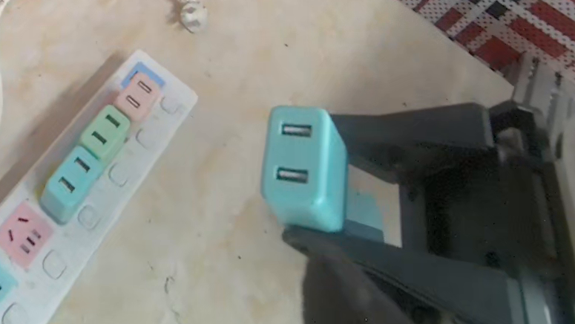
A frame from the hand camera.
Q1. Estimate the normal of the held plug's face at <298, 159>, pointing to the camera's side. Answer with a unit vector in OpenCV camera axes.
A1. (-0.19, -0.31, -0.93)

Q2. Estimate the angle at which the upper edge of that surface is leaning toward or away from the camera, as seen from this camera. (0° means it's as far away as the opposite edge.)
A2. 18° away.

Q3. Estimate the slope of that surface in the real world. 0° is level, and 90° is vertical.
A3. 39°.

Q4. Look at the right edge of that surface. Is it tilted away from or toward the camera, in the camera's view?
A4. Toward.

